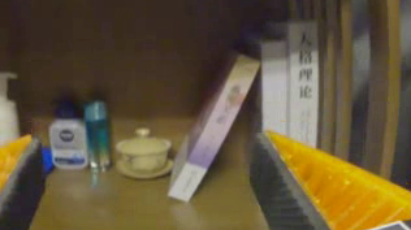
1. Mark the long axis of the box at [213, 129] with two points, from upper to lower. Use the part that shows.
[250, 57] and [173, 199]
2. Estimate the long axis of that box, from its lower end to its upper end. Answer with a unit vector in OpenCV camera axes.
[0.39, -0.88, -0.25]
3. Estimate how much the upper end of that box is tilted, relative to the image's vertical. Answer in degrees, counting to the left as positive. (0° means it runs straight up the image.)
-29
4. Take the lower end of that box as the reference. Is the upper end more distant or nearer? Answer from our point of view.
Nearer
